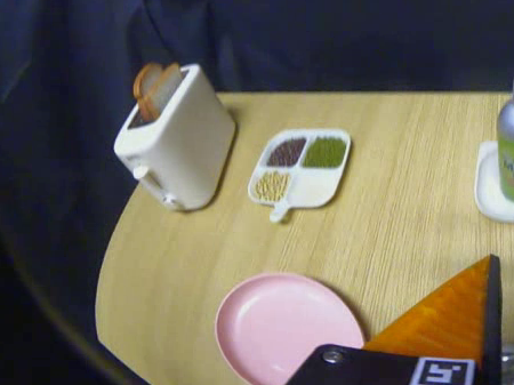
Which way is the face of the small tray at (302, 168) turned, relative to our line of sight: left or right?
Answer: left
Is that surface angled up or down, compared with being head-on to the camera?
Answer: up
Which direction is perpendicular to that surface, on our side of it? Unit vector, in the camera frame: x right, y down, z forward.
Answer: (-0.48, -0.55, -0.68)
